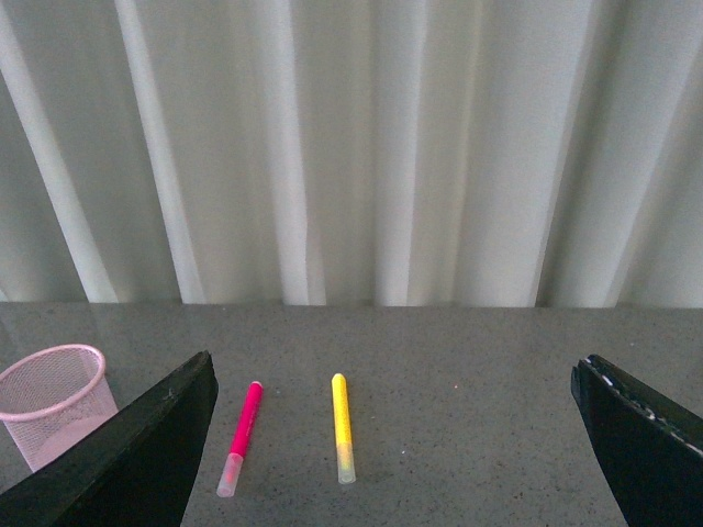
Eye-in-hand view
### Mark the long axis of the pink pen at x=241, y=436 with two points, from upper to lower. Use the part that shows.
x=258, y=381 and x=223, y=497

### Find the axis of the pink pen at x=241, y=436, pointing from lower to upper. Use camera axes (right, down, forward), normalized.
x=0.03, y=-0.49, z=0.87

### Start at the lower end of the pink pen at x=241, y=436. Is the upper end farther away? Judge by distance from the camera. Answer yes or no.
Yes

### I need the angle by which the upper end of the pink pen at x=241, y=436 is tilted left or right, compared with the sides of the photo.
Right by 17 degrees

